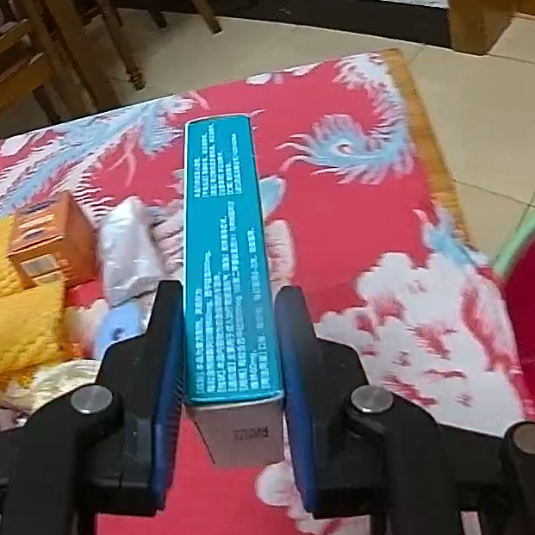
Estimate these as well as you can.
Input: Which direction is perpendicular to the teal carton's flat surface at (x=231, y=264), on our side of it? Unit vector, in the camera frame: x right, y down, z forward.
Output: [-0.11, -0.59, -0.80]
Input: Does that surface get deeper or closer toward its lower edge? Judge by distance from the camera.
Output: closer
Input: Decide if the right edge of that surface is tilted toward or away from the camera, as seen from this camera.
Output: toward
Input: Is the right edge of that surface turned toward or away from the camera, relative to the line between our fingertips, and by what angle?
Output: 9° toward
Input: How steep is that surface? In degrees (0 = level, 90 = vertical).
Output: 9°
